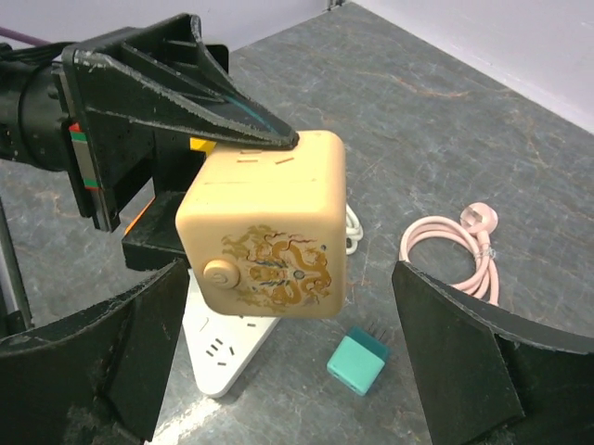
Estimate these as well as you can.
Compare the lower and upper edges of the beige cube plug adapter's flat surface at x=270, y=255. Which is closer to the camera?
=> upper
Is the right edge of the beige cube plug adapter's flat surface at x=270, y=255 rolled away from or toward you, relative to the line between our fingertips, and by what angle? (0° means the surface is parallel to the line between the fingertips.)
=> toward by 7 degrees
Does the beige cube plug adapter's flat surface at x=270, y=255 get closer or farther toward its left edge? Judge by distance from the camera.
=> farther
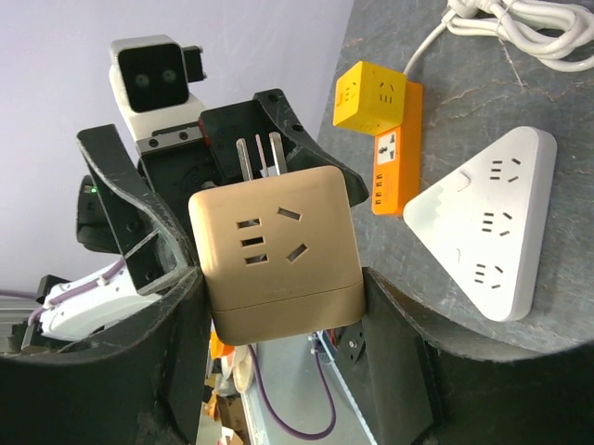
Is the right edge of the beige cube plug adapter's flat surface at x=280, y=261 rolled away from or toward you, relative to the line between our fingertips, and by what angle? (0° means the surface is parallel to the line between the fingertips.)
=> 0 degrees
